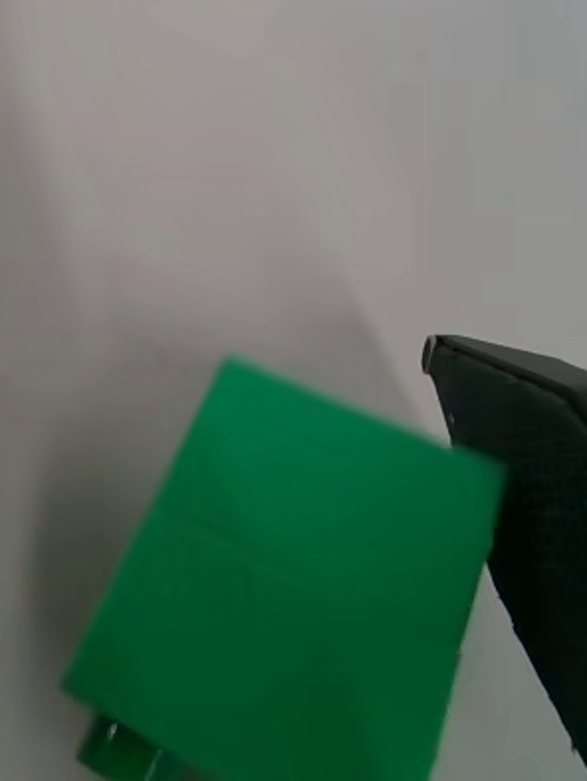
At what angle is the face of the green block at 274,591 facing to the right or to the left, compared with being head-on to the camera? Right by 6 degrees.
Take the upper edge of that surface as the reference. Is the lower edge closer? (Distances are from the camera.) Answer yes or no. Yes.
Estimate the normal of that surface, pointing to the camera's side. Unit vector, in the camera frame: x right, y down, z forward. (0.12, -0.43, -0.90)
